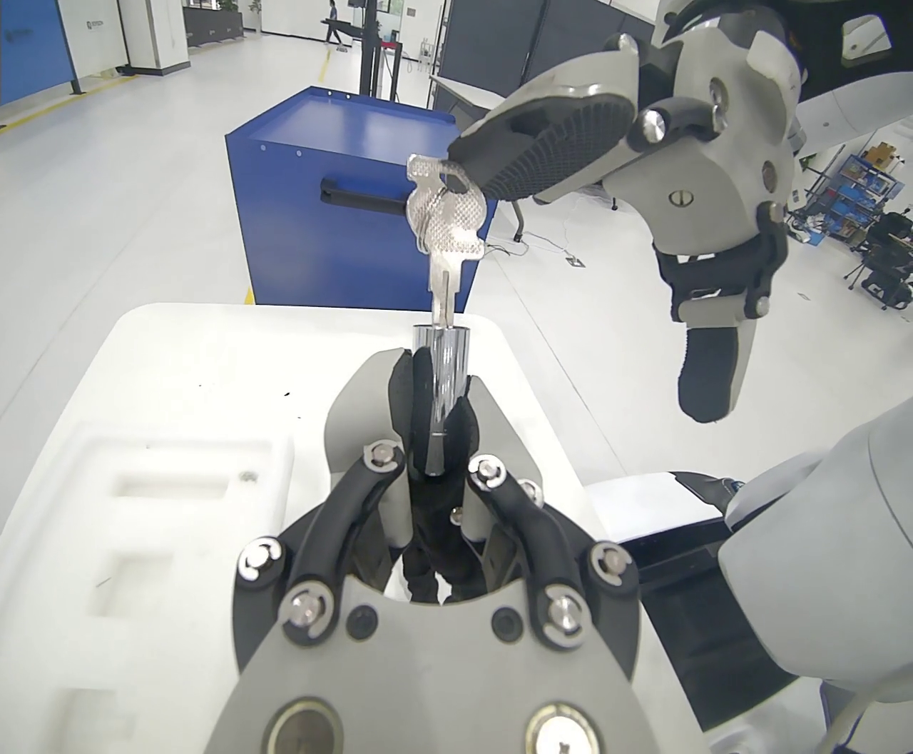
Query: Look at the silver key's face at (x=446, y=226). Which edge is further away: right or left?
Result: right
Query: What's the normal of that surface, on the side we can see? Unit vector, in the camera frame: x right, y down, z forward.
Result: x=0.17, y=0.16, z=-0.97
